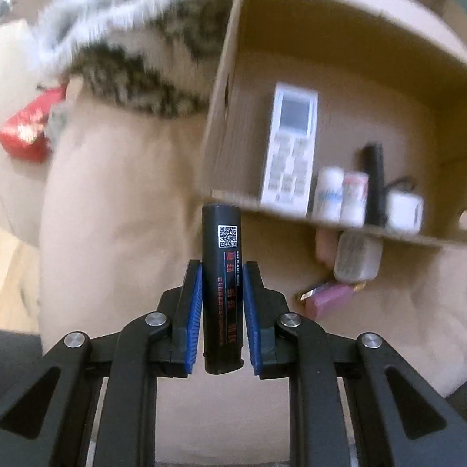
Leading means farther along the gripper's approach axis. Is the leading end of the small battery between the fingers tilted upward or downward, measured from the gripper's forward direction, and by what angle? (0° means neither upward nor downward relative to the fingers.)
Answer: up by 63°
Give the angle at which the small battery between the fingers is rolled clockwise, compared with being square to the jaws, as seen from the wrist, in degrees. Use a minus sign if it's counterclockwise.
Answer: 0
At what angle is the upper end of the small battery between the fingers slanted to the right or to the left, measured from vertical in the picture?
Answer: 0°
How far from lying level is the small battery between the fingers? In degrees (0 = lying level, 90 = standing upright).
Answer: 12°
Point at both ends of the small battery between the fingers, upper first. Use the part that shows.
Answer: (x=222, y=204) and (x=222, y=374)
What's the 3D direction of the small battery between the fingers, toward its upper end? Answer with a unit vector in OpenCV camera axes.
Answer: x=0.00, y=-1.00, z=0.07
